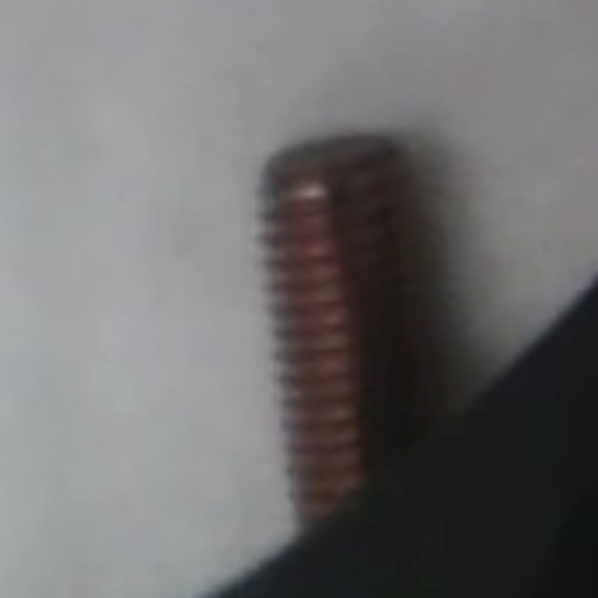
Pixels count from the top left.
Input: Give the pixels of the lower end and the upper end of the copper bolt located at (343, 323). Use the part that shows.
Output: (351, 519) and (336, 137)
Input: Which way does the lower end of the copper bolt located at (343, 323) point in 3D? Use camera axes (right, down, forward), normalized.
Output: x=0.09, y=0.97, z=0.22
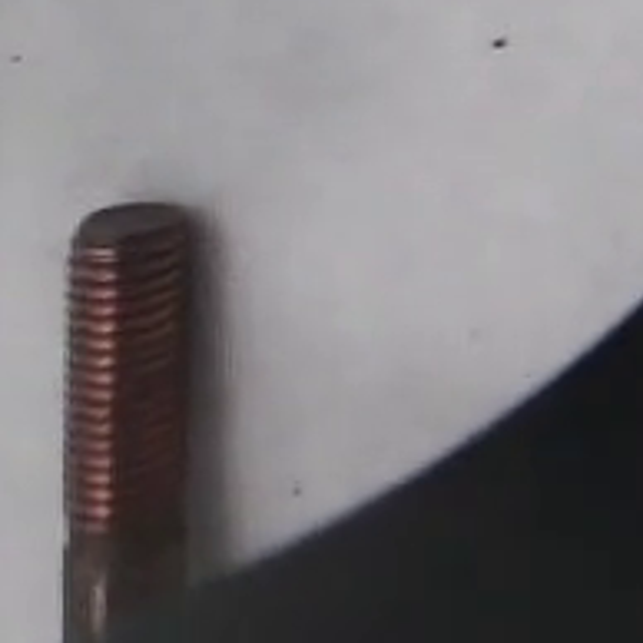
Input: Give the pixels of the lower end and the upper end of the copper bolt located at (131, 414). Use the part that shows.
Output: (125, 636) and (140, 204)
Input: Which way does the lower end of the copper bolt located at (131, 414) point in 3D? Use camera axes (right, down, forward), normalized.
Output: x=0.00, y=0.90, z=0.43
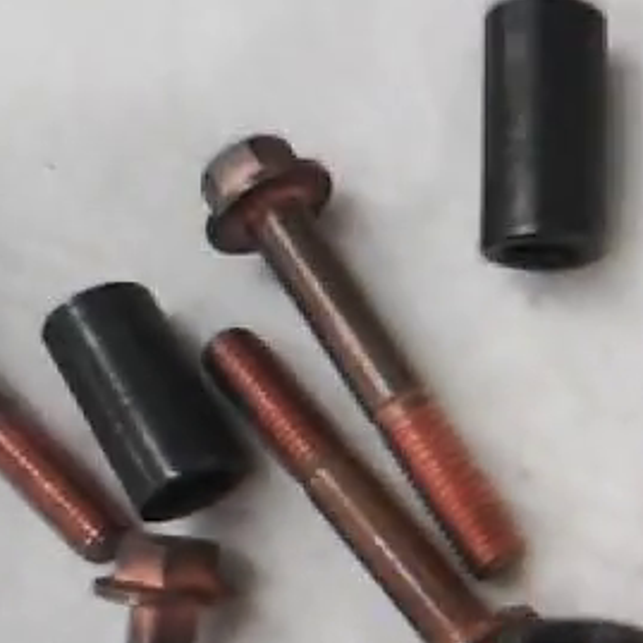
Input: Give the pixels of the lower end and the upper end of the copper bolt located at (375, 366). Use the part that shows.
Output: (508, 568) and (229, 146)
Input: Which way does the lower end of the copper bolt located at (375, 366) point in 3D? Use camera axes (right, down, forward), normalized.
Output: x=0.50, y=0.78, z=-0.39
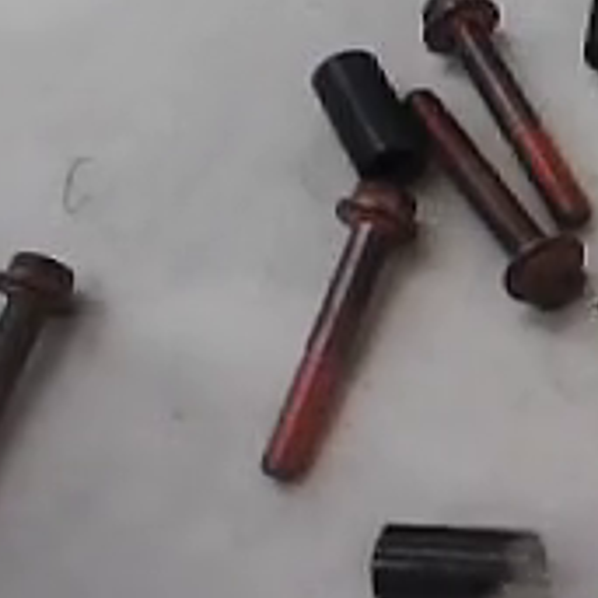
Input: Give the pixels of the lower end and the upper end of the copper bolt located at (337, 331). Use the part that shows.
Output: (280, 480) and (393, 185)
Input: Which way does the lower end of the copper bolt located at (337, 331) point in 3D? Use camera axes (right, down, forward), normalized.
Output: x=-0.34, y=0.90, z=-0.25
